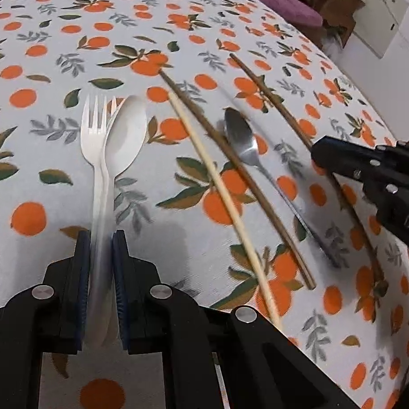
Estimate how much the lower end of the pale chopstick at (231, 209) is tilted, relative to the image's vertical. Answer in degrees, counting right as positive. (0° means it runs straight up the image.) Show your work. Ends: lower (280, 332); upper (167, 92)
Result: 25
